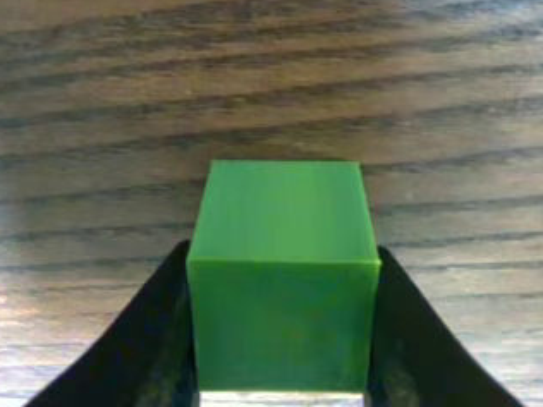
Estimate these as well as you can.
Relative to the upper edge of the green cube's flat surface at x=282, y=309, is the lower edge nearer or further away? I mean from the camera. Further away
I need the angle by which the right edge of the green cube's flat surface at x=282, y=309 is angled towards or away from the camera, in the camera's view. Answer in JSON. {"direction": "none", "degrees": 0}
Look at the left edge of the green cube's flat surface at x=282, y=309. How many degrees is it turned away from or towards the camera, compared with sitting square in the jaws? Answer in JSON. {"direction": "none", "degrees": 0}
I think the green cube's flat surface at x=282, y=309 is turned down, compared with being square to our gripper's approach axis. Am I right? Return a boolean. False
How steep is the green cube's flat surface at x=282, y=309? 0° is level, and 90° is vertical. 6 degrees
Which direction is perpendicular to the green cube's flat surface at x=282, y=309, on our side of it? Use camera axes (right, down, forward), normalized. [-0.02, 0.47, -0.88]
